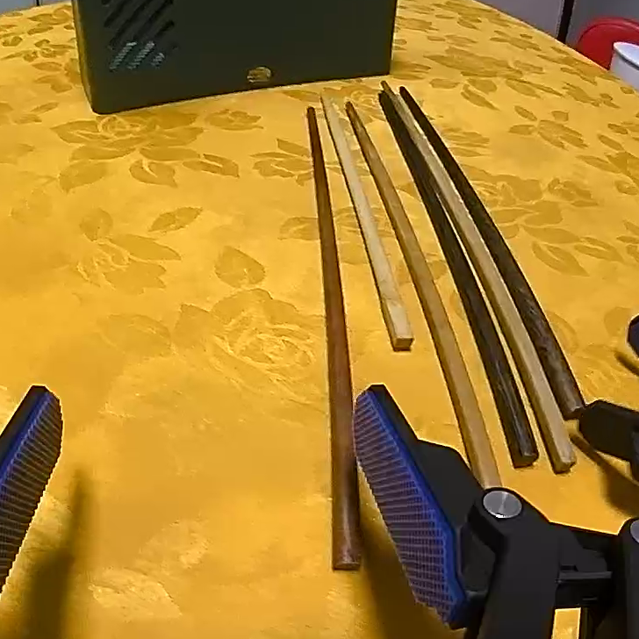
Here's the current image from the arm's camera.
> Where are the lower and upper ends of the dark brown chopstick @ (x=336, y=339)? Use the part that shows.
(x=346, y=569) and (x=310, y=108)
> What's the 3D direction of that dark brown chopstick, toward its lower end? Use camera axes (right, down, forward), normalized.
(0.04, 0.73, -0.68)
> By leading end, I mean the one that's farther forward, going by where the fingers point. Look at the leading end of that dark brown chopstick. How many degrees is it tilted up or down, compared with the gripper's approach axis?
up by 26 deg
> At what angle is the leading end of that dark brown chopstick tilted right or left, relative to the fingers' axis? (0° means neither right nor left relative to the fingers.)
right by 7 deg
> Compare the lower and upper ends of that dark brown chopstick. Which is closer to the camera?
the lower end
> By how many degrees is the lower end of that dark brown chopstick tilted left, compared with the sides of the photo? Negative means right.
-4
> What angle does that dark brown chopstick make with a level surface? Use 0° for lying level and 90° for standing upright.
0 deg
